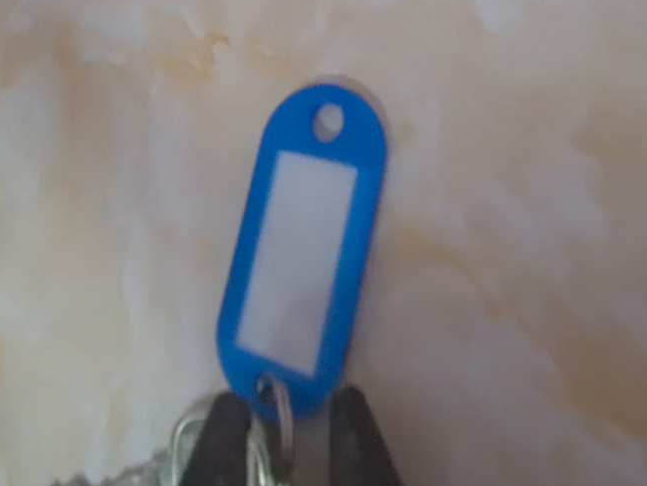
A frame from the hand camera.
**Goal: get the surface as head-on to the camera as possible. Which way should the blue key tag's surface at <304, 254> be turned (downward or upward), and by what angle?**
turn it downward by 4 deg

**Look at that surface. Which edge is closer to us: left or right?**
the right edge

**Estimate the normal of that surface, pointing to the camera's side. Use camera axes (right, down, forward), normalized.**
[-0.42, -0.07, -0.91]

